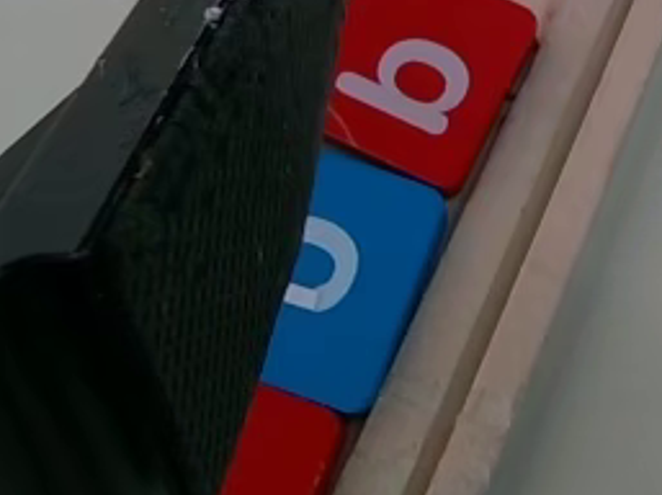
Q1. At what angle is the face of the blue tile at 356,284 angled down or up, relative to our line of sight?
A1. Up by 7°

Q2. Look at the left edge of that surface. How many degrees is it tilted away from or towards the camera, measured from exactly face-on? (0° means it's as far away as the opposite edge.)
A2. Away by 4°

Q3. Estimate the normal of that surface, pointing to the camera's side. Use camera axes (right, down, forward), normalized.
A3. x=-0.10, y=-0.15, z=-0.98

